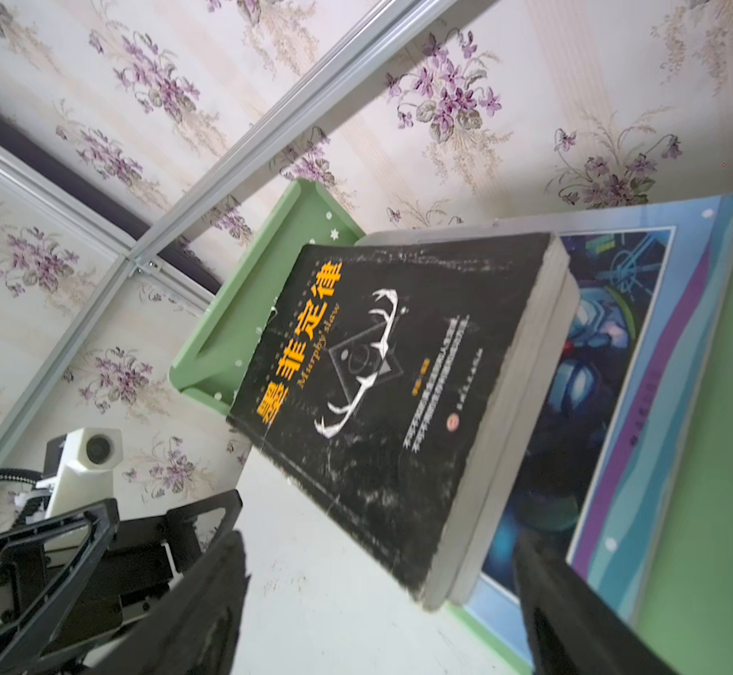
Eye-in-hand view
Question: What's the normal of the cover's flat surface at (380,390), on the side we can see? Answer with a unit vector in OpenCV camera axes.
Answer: [-0.68, -0.43, -0.59]

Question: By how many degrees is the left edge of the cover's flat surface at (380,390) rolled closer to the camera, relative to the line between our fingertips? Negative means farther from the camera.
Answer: -42

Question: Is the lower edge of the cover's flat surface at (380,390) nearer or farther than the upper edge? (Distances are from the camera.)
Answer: nearer

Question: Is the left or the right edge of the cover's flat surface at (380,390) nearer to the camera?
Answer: the right edge

